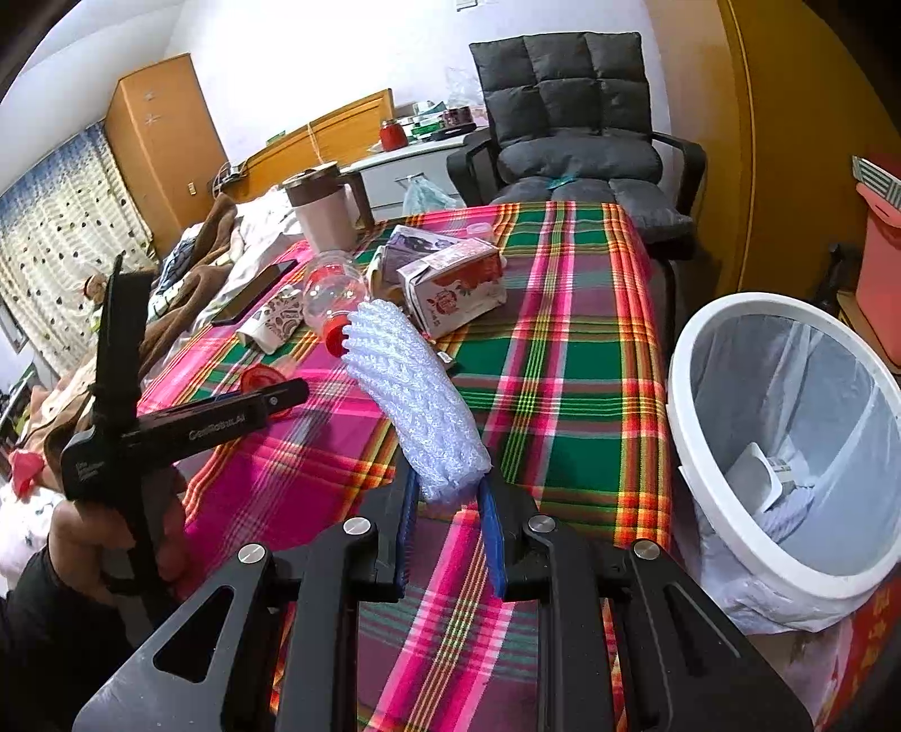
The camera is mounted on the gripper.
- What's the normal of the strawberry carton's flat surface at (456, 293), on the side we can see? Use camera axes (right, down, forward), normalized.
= x=0.46, y=0.49, z=-0.74
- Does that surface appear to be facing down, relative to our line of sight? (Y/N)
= Y
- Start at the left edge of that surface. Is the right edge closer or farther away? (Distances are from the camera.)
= Farther away
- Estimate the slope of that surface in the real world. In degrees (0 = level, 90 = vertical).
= 89 deg
